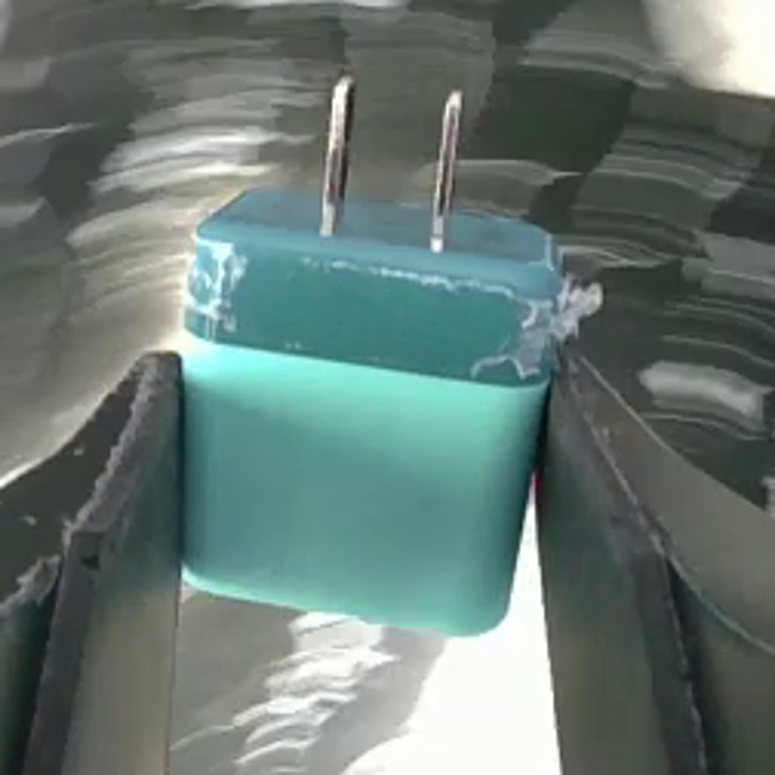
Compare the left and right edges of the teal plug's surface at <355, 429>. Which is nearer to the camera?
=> Right.
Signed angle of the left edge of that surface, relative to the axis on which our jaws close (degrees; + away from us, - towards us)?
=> 8
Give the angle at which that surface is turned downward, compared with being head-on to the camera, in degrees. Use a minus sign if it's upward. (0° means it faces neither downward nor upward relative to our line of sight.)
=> 21
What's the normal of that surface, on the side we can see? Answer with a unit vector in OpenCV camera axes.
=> [-0.13, 0.32, -0.94]
